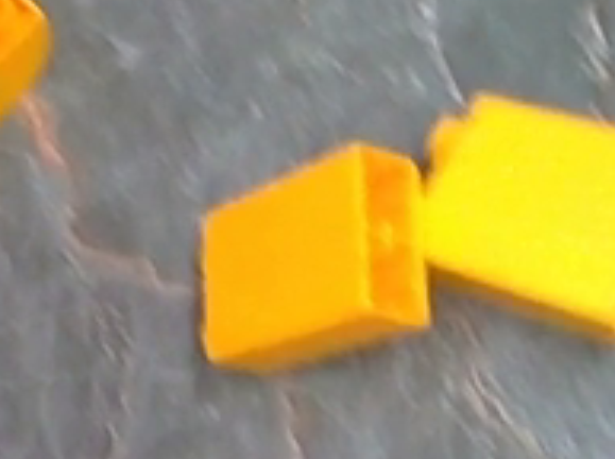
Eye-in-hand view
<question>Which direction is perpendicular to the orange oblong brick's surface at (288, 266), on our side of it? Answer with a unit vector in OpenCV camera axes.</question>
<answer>(-0.63, -0.19, -0.75)</answer>
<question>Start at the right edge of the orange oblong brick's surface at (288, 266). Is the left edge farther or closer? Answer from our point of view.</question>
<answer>Farther.</answer>
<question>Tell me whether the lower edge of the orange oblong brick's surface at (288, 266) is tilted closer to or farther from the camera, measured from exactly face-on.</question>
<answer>Closer to the camera.</answer>
